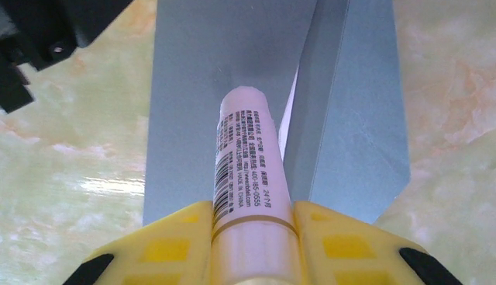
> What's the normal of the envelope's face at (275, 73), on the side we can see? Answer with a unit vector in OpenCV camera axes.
x=-0.03, y=0.35, z=-0.94
